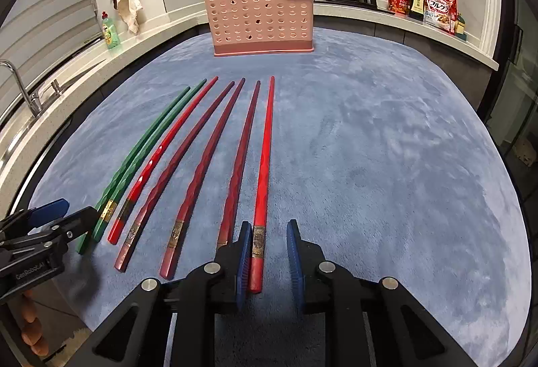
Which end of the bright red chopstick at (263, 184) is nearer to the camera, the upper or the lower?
lower
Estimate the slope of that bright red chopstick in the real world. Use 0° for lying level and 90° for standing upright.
0°
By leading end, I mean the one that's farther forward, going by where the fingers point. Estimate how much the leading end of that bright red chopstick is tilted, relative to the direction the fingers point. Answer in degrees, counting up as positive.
37
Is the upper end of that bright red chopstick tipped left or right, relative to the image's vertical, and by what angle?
right by 5°
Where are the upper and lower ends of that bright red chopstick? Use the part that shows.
(273, 76) and (254, 293)
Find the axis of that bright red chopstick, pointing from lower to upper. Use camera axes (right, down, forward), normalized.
x=0.05, y=-0.81, z=0.59
